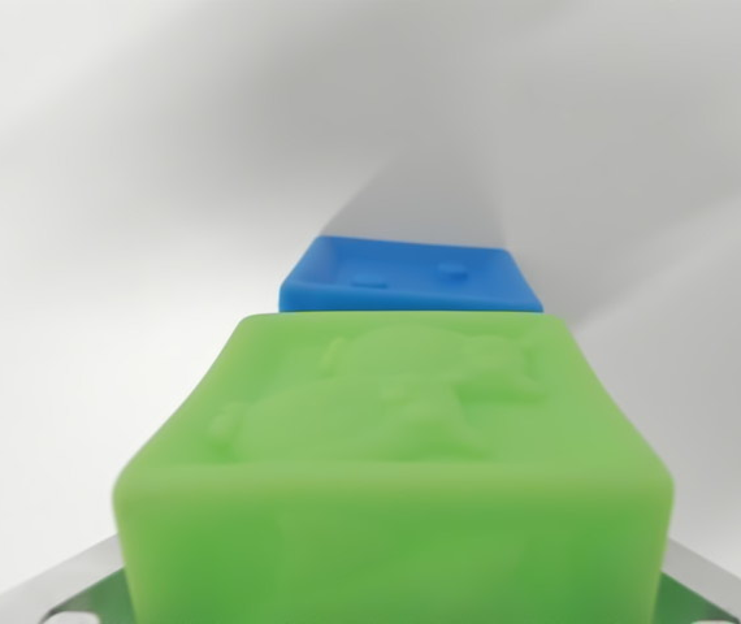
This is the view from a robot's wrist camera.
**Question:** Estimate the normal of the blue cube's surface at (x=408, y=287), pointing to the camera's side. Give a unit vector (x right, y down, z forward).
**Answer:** [0.05, -0.96, -0.29]

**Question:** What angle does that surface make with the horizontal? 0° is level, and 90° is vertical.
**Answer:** 89 degrees

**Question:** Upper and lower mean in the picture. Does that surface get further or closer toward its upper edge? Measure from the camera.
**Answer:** Further

